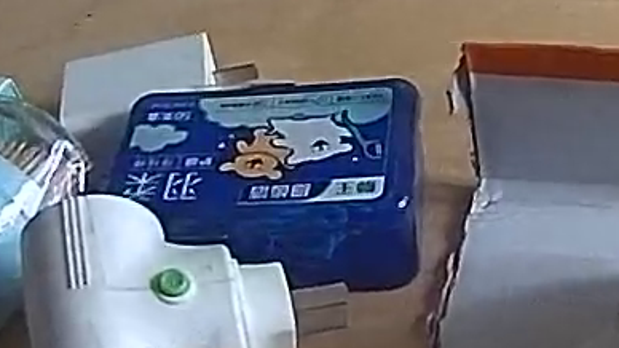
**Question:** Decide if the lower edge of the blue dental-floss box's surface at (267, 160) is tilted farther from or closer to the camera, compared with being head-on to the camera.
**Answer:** Closer.

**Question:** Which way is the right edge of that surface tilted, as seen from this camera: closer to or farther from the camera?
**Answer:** Closer.

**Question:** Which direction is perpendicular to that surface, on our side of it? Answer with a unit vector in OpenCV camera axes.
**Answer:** [-0.17, -0.73, -0.66]

